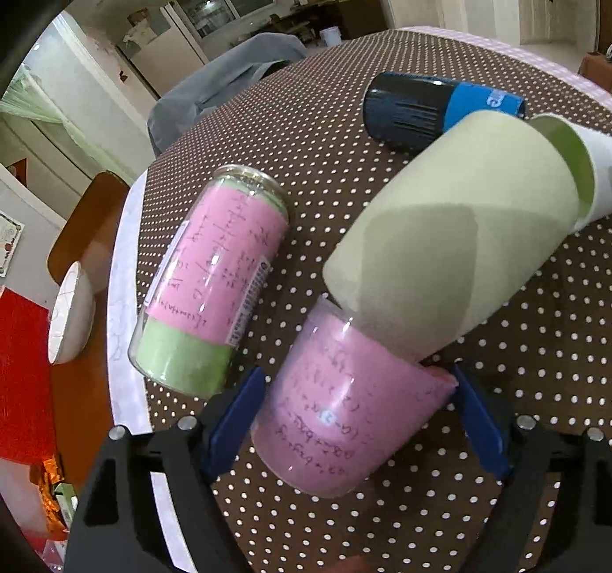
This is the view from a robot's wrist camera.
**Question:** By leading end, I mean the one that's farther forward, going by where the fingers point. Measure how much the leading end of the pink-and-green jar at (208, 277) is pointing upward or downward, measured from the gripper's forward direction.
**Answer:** 60° upward

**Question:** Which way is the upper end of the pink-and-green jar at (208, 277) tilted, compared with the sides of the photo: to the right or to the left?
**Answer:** To the right

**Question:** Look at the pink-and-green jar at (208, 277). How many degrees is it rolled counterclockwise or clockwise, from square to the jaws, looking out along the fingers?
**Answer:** 19° clockwise

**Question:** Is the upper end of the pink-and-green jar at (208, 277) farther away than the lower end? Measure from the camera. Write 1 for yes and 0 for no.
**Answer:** 1

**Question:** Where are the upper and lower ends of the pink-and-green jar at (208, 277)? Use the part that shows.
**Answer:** (261, 171) and (171, 390)

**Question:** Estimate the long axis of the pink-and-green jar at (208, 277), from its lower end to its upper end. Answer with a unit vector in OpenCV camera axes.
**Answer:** (0.33, -0.92, 0.22)

